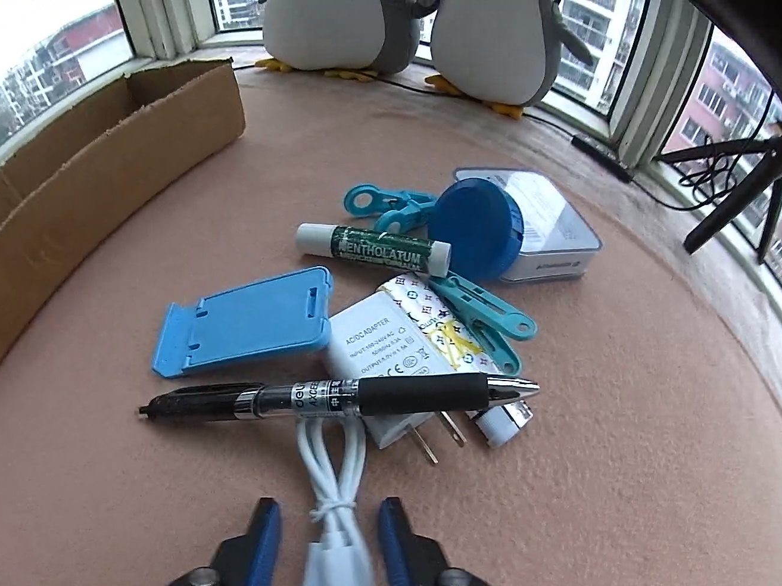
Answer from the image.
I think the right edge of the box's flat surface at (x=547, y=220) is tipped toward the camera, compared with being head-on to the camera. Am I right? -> no
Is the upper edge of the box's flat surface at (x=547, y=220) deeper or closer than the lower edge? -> deeper
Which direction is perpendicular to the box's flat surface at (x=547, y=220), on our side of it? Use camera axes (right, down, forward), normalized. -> x=0.10, y=-0.61, z=-0.79
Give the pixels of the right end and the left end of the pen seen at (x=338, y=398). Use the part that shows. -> (x=539, y=391) and (x=138, y=408)
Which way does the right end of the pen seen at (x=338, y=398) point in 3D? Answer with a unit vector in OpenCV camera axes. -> x=0.99, y=-0.10, z=-0.10
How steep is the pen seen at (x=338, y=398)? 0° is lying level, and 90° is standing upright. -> 14 degrees
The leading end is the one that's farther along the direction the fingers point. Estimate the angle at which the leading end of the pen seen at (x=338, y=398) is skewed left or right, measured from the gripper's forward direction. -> left by 74 degrees
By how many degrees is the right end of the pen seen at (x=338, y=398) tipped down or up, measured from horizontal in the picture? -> up by 2 degrees
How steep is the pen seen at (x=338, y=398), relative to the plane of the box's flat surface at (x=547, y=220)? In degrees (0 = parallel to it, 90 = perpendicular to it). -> 14 degrees
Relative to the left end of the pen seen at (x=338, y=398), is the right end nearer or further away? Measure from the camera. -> nearer
